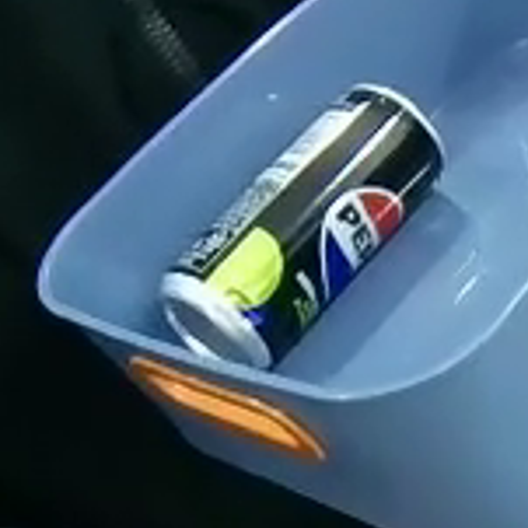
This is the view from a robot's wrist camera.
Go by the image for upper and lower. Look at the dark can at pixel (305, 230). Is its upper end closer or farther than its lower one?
farther
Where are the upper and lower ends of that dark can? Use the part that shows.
(421, 113) and (194, 351)
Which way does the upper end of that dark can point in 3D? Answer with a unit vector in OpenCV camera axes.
[0.62, -0.68, 0.38]
